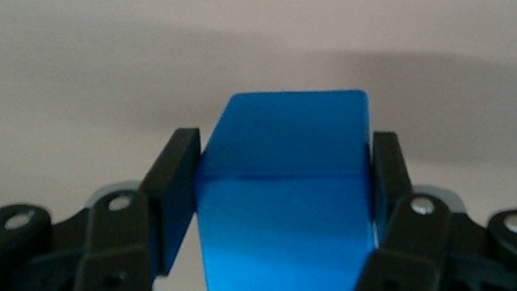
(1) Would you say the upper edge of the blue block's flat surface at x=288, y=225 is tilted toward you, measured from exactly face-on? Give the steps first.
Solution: Normal (right, down, forward): (-0.17, 0.43, -0.89)
Result: yep
